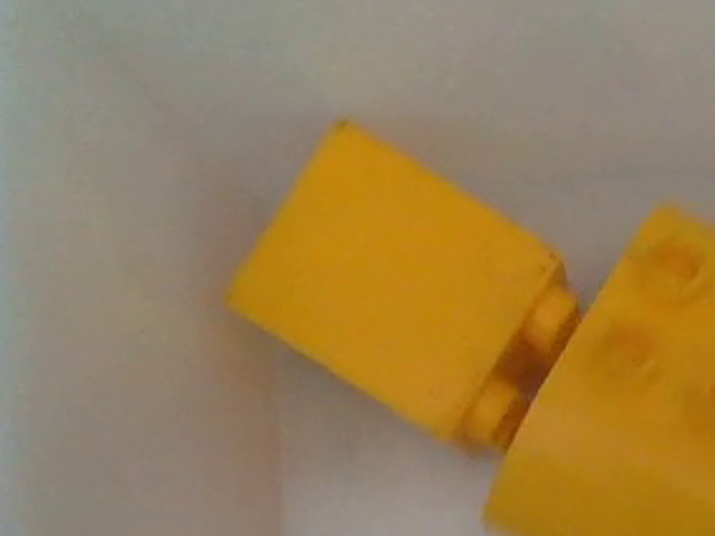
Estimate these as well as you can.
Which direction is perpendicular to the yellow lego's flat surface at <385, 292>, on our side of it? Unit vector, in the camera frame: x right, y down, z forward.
(-0.19, -0.22, -0.96)
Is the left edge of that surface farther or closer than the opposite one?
farther
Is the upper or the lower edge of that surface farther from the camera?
the upper edge
